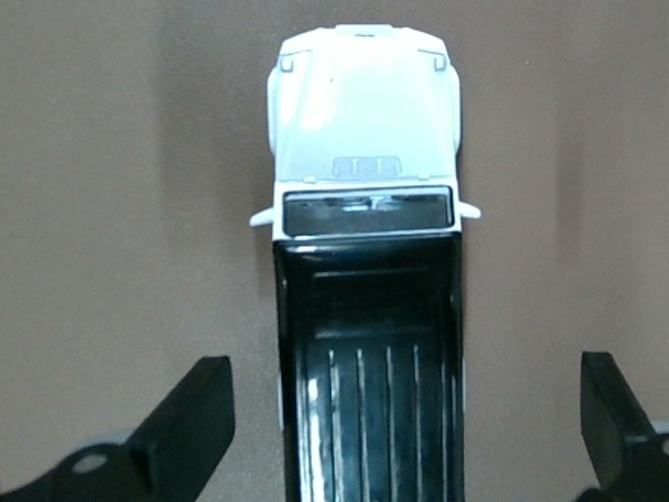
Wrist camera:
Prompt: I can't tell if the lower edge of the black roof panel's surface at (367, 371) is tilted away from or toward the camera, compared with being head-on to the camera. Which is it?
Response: away

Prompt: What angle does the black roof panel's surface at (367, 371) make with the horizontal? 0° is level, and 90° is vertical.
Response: 2 deg

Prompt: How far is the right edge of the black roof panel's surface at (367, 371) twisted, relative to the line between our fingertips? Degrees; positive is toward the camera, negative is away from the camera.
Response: -8

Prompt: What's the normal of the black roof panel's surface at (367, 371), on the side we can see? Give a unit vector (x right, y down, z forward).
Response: x=-0.04, y=0.22, z=-0.97

